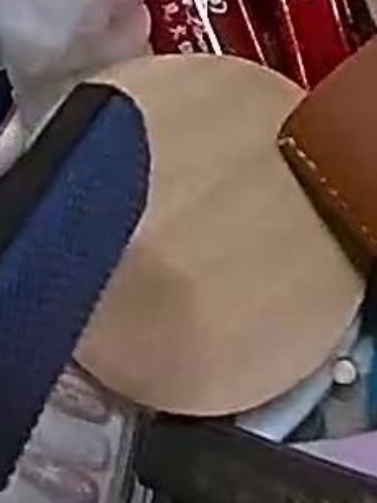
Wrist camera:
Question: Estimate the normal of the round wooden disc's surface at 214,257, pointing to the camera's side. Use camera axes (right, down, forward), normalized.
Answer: (0.27, 0.17, -0.95)

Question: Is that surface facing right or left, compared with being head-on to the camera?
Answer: Right

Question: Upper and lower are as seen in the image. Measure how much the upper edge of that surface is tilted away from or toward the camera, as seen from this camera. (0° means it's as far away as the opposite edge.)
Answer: Toward the camera by 10°

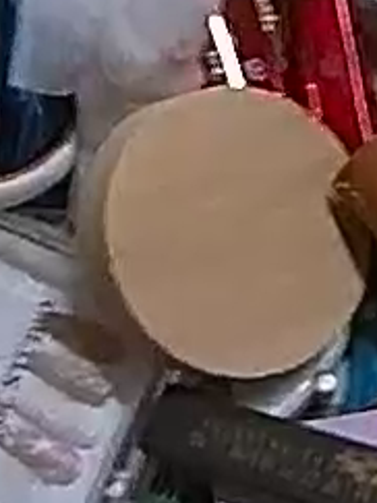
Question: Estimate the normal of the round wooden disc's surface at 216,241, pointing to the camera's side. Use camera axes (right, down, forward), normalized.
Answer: (0.42, -0.03, -0.91)

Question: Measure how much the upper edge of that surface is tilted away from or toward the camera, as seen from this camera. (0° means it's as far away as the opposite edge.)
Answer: Away from the camera by 3°

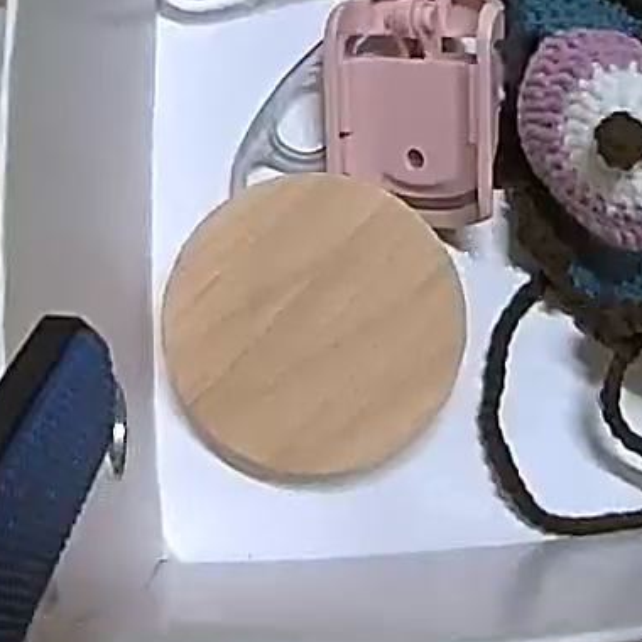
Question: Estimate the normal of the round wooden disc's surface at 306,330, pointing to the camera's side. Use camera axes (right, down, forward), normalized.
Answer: (-0.01, -0.01, -1.00)

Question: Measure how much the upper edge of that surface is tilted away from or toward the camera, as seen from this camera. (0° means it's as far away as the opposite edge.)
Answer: 0°

